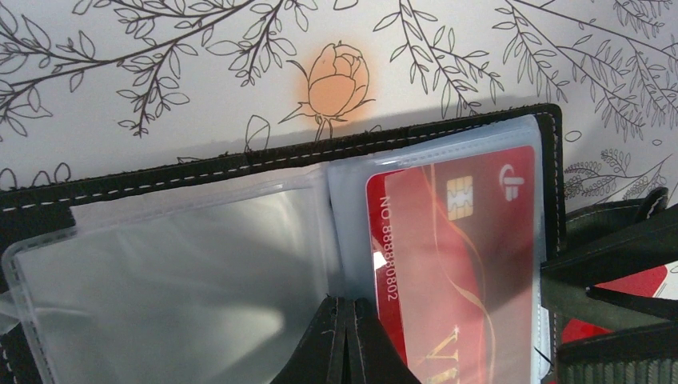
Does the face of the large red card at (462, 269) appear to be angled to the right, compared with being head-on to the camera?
Yes
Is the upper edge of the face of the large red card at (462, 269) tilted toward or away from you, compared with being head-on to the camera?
Toward
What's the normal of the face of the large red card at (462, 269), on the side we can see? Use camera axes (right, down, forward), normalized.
x=0.38, y=0.18, z=-0.91
